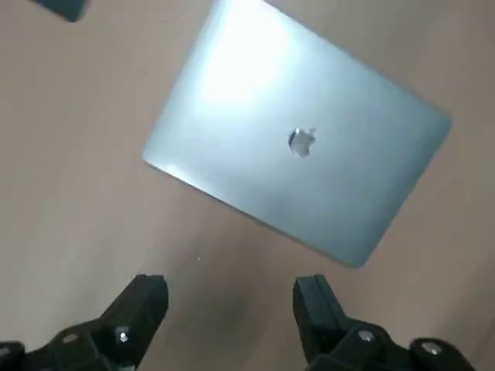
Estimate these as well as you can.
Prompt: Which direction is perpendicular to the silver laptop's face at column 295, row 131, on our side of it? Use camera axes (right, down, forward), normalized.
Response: [0.03, 0.20, -0.98]

